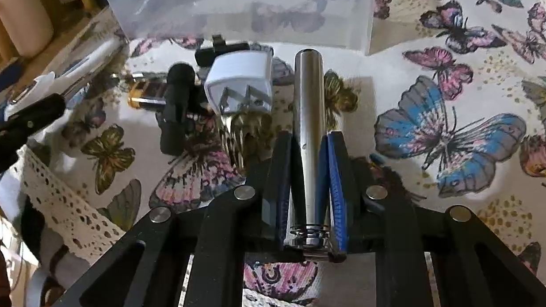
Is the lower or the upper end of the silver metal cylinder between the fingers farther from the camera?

the upper end

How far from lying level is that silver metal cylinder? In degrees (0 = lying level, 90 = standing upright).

4 degrees

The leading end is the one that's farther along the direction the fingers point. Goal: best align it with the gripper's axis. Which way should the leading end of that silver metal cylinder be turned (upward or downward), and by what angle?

turn it downward by 33 degrees

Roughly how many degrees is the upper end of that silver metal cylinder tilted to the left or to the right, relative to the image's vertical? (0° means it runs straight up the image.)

0 degrees

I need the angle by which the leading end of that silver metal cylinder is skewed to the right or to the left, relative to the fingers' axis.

0 degrees

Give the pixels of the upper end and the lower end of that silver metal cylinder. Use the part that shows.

(x=308, y=49) and (x=308, y=248)

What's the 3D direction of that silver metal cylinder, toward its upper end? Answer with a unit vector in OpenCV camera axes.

[0.07, -0.90, 0.43]

